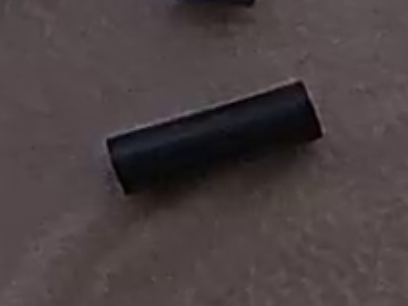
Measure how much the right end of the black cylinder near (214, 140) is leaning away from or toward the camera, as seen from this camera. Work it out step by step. Ends: right (316, 107); left (111, 170)
Axis, left to right (right, down, forward): [0.94, -0.33, -0.03]
Result: Toward by 1°.
